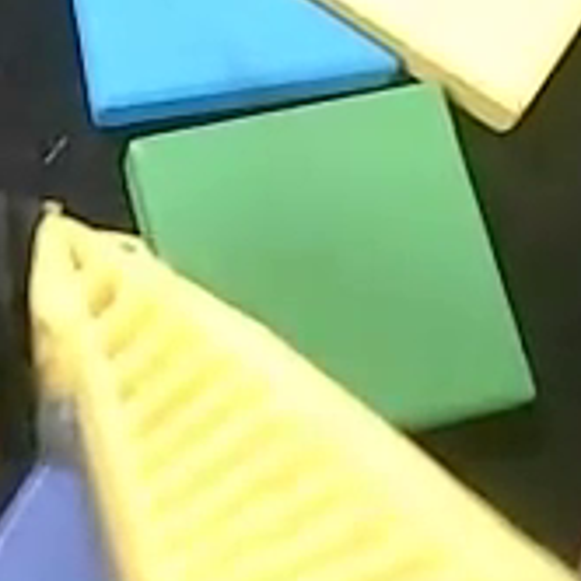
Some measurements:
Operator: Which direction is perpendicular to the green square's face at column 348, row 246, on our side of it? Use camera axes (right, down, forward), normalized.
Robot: (0.18, -0.21, -0.96)
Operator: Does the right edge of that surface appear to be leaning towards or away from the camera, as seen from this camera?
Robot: Away
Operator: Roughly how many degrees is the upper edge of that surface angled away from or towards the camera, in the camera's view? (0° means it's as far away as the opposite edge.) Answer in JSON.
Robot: {"direction": "away", "degrees": 14}
